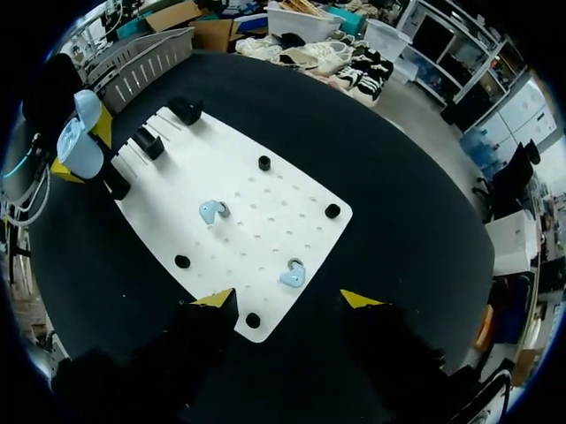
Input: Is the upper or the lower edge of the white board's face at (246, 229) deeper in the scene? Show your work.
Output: Normal (right, down, forward): x=0.08, y=-0.30, z=-0.95
Result: The upper edge.
